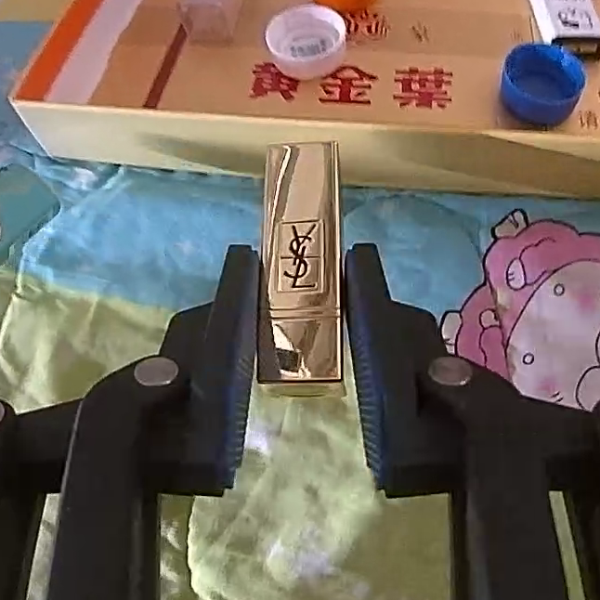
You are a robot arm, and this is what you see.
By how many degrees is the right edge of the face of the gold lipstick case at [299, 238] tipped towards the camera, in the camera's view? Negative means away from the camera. 7
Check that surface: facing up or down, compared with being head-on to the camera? up
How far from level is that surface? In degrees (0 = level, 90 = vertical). 2°
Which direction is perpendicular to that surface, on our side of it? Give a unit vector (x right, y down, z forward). x=-0.10, y=-0.34, z=-0.93
